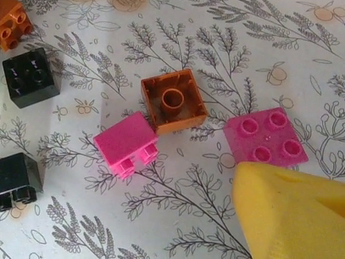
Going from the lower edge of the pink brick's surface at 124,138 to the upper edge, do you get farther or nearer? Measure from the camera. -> farther
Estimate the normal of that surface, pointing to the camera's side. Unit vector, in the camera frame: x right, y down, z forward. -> (0.09, -0.29, -0.95)
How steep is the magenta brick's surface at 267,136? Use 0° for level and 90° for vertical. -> 3°
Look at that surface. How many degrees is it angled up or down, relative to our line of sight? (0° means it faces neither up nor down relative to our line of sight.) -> up by 16°
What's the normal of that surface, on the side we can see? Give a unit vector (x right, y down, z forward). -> (0.04, -0.28, -0.96)
